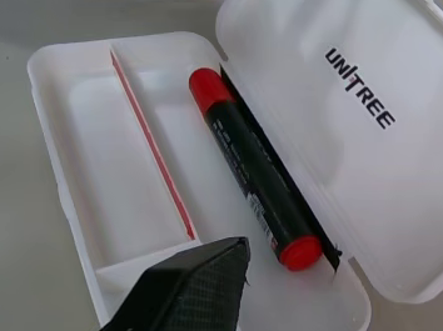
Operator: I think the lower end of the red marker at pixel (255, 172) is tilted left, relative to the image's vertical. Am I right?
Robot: nope
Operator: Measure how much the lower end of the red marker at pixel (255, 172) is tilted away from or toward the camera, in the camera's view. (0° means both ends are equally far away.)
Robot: 44° toward
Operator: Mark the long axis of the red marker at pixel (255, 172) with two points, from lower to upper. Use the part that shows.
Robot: (308, 267) and (198, 69)
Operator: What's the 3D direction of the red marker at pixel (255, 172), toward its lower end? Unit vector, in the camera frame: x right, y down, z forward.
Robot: [0.31, 0.64, -0.70]
